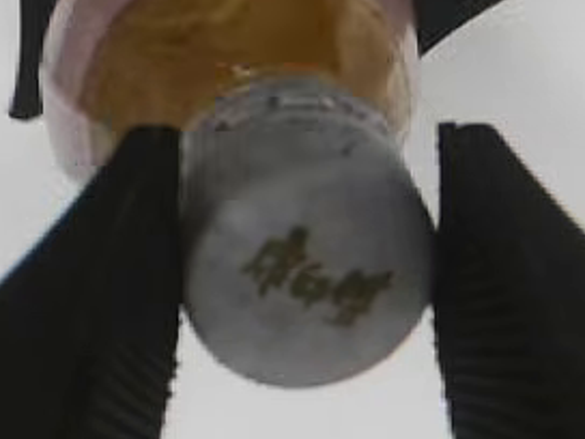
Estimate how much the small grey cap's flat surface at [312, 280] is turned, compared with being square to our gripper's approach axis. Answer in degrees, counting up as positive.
11
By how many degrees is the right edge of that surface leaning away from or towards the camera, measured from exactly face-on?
Away by 5 deg.
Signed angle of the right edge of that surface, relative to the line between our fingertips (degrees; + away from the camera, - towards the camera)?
4
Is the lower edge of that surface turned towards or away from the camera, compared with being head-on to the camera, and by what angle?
Away by 29 deg.
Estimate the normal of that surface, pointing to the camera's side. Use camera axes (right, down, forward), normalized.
x=0.06, y=0.43, z=-0.90
